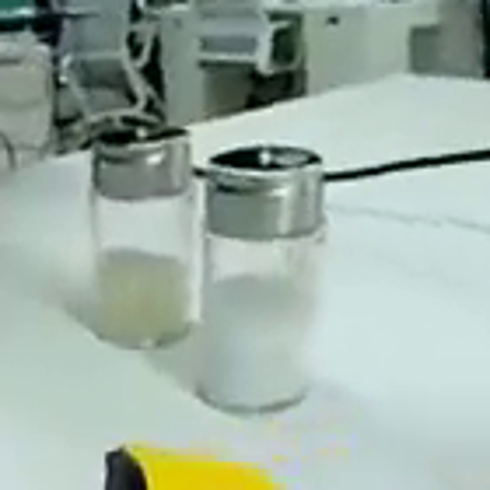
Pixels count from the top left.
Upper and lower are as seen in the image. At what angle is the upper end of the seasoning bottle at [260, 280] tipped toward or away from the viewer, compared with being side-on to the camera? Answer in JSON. {"direction": "toward", "degrees": 20}
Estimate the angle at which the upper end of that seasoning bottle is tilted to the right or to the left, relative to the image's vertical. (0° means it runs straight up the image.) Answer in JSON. {"direction": "right", "degrees": 6}
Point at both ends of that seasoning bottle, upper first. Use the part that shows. [268, 148] and [242, 412]
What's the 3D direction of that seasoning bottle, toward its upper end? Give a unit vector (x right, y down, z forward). x=0.05, y=-0.96, z=-0.29
